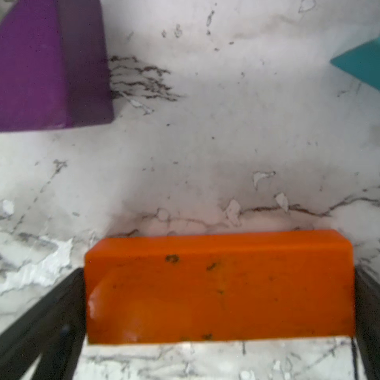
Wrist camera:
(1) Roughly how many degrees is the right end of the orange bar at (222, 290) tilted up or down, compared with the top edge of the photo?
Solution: up by 4 degrees
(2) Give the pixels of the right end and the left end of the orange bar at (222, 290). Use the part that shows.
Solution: (360, 279) and (78, 301)
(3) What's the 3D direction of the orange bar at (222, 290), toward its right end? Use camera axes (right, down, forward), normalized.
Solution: x=0.99, y=-0.06, z=-0.13
